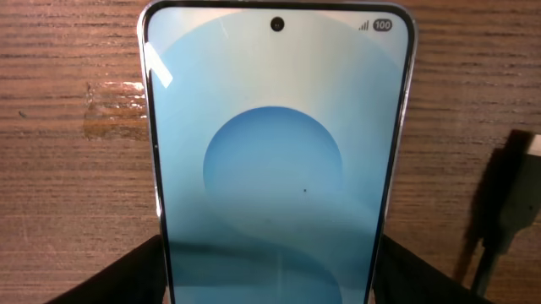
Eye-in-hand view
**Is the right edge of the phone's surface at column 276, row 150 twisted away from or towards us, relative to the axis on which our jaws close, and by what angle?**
Away by 1°.

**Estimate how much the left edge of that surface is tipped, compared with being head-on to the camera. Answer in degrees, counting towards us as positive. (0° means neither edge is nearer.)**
2

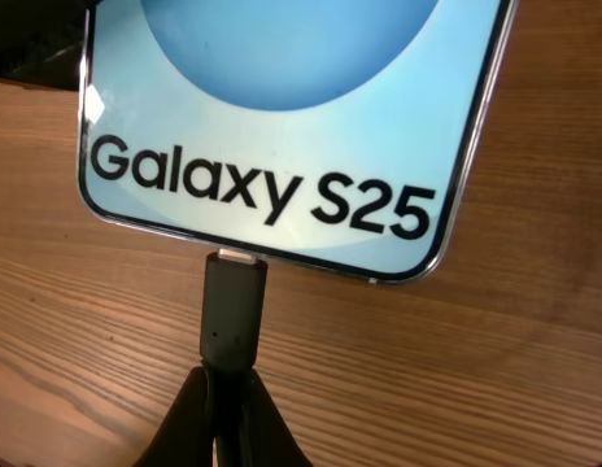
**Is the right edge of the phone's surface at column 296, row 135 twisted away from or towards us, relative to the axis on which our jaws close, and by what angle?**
Towards by 13°.

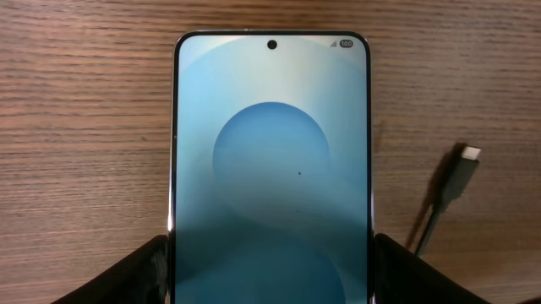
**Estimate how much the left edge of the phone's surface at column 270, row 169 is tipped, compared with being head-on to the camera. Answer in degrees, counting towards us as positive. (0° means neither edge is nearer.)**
2

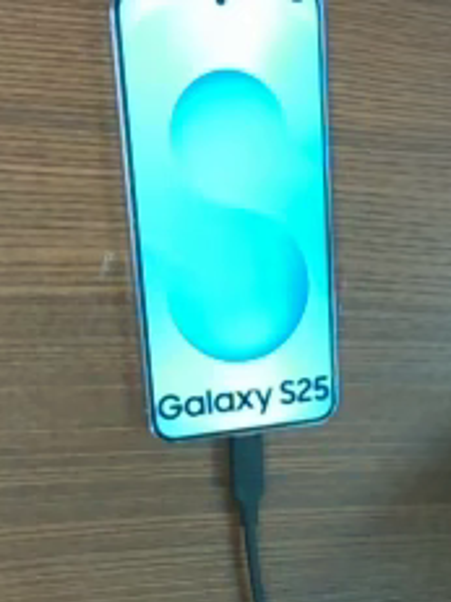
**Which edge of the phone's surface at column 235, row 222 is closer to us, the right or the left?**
Left.

